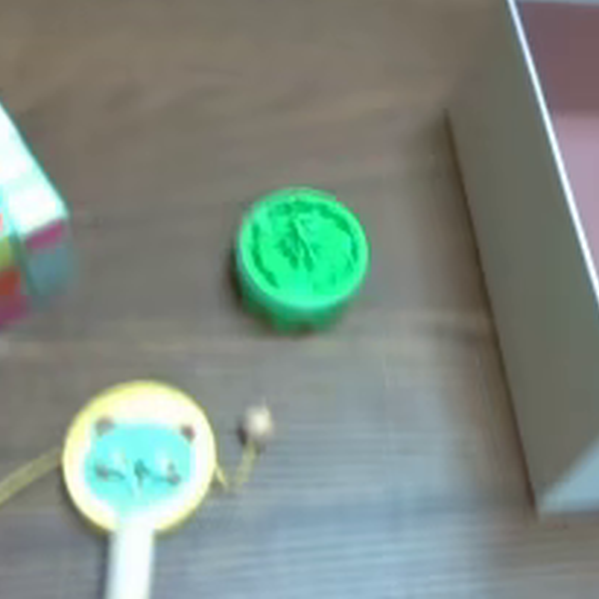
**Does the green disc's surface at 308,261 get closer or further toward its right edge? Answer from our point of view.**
Further.

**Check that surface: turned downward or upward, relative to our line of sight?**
Upward.

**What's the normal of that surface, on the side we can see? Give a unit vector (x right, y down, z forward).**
[0.13, -0.42, -0.90]

